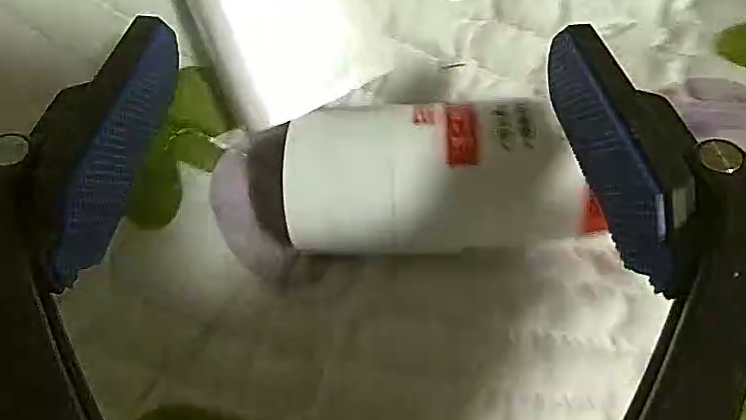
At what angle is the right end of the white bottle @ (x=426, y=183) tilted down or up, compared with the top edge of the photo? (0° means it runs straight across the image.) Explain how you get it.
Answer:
Ends: right (x=602, y=165); left (x=248, y=184)
Result: up by 3°
